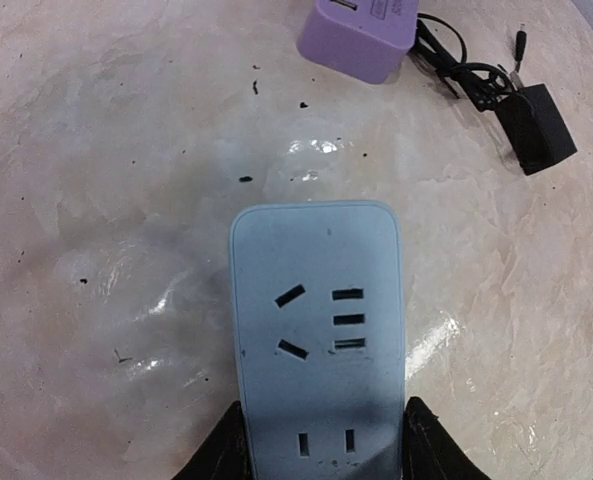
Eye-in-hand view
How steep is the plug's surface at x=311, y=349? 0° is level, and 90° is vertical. 12 deg
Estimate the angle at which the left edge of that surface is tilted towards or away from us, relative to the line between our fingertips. towards us by 5 deg
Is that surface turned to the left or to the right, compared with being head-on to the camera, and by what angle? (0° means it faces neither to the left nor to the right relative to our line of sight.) to the right by 3 deg
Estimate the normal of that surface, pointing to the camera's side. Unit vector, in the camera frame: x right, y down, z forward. [0.02, -0.09, -1.00]
